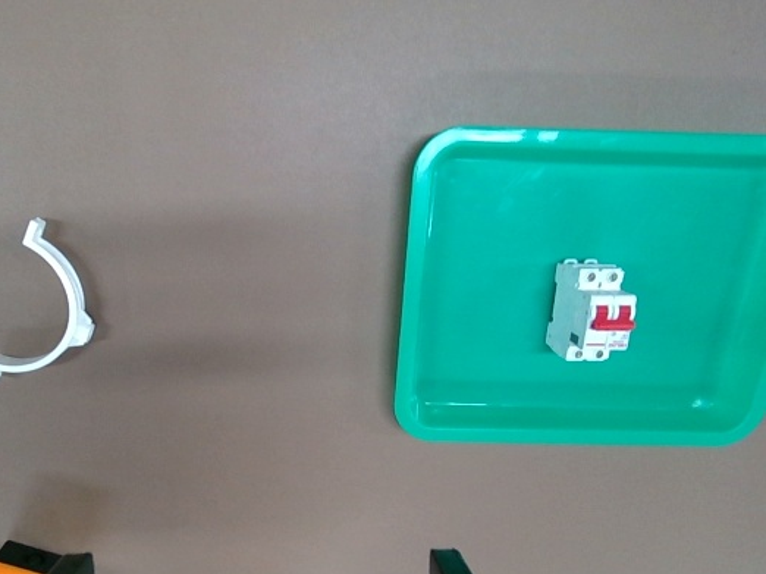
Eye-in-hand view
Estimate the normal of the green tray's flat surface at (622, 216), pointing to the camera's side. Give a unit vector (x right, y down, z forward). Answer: [0.14, 0.20, -0.97]
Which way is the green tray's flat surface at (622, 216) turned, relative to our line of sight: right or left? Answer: Right.
